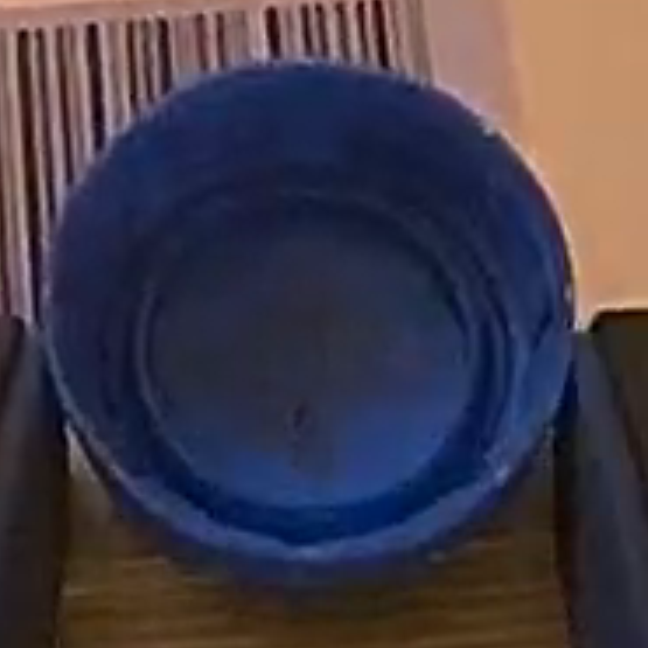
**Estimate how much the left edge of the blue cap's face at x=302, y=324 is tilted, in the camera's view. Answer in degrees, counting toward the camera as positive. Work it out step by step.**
Normal (right, down, forward): x=-0.01, y=0.08, z=-1.00
Result: -1

